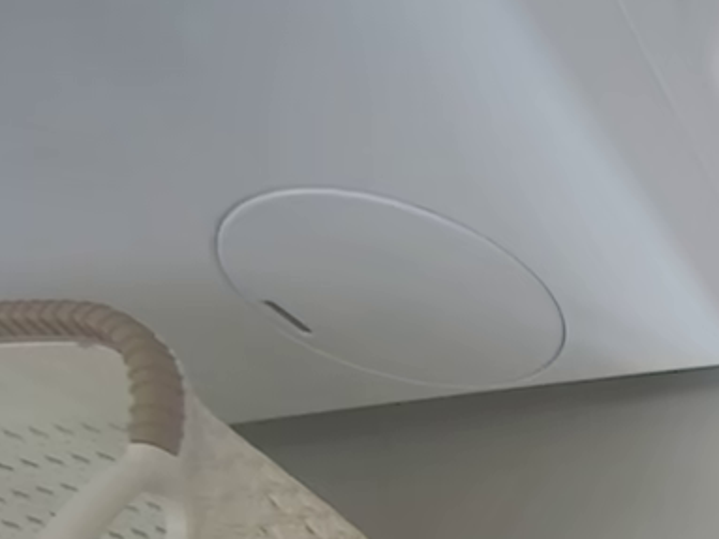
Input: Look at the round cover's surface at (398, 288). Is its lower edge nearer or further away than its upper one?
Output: further away
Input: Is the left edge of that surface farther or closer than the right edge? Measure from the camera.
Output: farther
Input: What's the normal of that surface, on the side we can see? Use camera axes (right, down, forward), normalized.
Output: x=-0.28, y=0.77, z=-0.57
